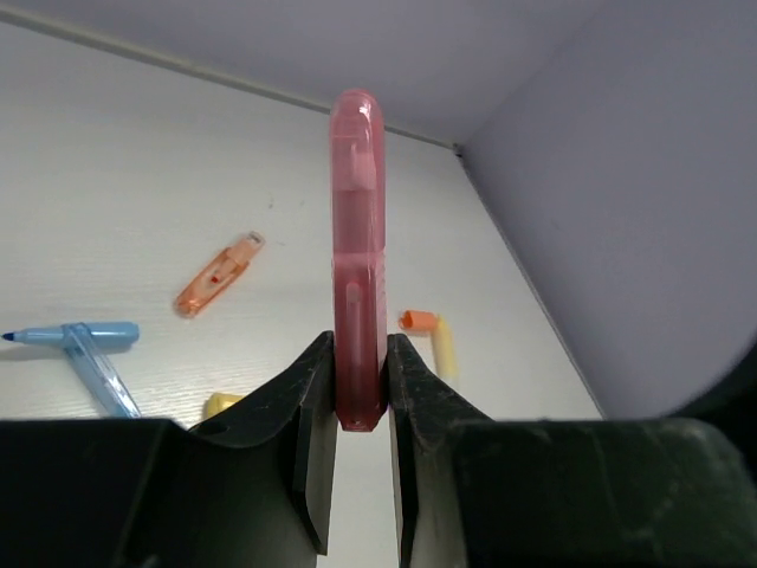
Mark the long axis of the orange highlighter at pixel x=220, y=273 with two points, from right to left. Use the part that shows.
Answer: x=260, y=234 and x=179, y=313
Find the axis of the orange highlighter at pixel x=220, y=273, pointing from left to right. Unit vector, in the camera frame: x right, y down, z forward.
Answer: [0.36, -0.60, 0.72]
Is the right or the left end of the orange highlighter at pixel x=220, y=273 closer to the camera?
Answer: left
